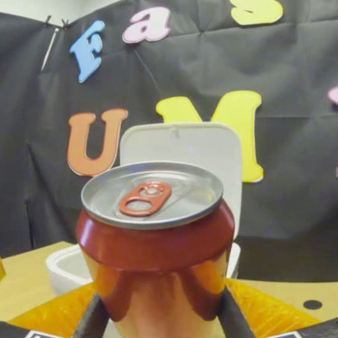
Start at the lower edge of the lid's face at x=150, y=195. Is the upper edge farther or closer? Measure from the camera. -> farther
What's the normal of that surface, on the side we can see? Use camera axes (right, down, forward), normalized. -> (-0.02, -0.90, -0.44)
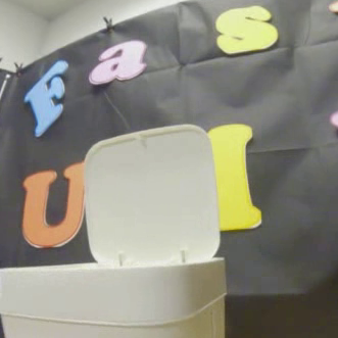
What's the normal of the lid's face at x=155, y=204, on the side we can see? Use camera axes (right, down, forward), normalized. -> (-0.39, -0.24, -0.89)
